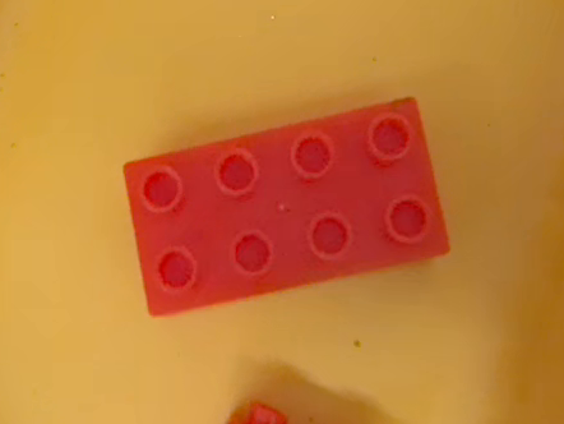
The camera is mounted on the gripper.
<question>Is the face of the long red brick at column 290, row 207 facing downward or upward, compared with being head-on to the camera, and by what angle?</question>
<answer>Upward by 3 degrees.</answer>
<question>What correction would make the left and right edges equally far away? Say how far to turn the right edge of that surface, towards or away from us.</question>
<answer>Turn it towards us by 1 degree.</answer>
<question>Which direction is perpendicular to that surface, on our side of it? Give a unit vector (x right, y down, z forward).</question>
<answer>x=0.02, y=-0.05, z=-1.00</answer>
